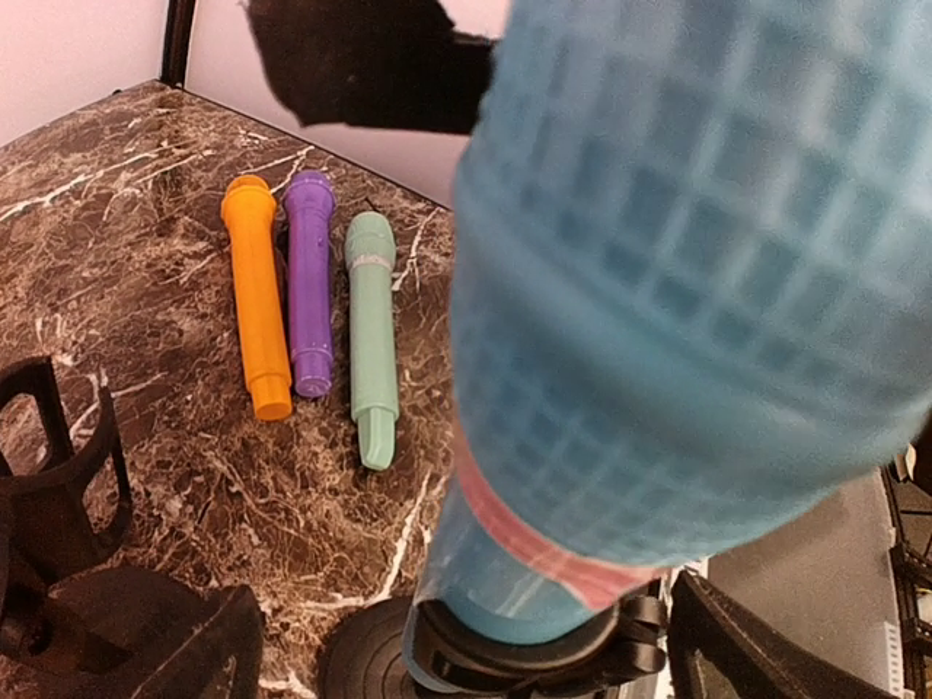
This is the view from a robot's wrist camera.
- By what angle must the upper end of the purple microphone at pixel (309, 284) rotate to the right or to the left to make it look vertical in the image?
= Turn it right by 1 degree
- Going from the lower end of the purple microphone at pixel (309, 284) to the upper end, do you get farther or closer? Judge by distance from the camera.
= Farther
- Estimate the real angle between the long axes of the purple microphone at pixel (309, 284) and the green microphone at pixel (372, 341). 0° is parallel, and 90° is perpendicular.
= 4 degrees
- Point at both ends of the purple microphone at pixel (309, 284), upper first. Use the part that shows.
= (310, 171) and (312, 397)
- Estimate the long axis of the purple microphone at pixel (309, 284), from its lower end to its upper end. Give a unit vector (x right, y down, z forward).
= (-0.20, -0.82, 0.54)
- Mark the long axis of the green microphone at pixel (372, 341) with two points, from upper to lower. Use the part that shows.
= (368, 213) and (379, 469)
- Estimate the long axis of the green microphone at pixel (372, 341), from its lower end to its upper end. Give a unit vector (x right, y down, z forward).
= (-0.14, -0.81, 0.57)
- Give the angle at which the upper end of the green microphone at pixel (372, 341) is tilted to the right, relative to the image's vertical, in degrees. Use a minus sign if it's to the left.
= -2
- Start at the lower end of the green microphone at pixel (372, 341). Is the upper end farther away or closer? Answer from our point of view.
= Farther away
